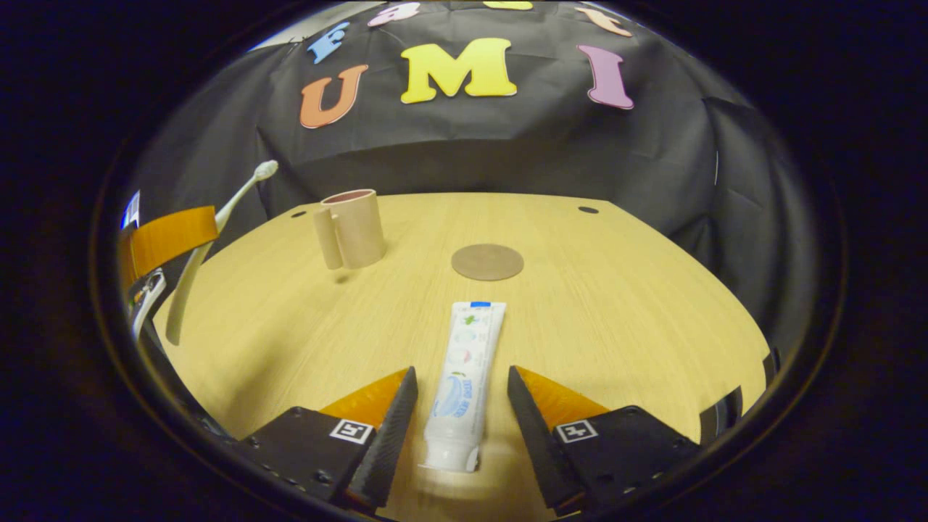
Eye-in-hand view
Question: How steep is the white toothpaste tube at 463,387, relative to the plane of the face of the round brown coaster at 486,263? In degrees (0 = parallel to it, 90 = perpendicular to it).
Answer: 1 degree

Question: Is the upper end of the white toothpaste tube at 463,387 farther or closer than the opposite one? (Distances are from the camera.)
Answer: farther

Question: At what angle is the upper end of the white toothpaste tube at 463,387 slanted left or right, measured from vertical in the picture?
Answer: 11 degrees right

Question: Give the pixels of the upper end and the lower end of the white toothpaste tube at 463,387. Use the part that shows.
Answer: 479,300 and 445,470

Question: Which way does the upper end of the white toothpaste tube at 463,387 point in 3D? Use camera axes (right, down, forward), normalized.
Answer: [0.15, -0.54, 0.83]

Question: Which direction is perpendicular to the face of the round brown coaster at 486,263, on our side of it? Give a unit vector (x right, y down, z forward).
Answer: [-0.01, -0.85, -0.53]

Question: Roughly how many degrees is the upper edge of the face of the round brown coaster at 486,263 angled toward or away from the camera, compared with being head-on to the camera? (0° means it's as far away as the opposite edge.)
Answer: 57 degrees away

